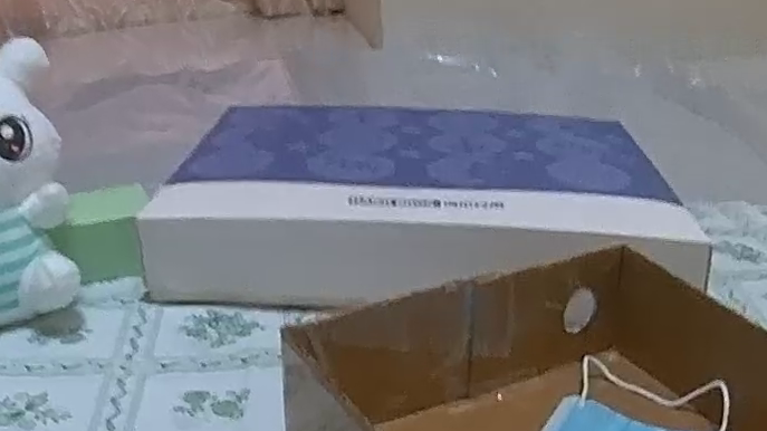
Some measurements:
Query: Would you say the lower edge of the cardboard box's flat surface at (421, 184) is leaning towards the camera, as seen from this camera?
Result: Yes.
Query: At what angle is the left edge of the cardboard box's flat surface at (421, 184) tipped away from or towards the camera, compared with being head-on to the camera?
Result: 2° towards.
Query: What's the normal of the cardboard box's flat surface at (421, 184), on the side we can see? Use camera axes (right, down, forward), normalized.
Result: (0.00, -0.93, -0.37)
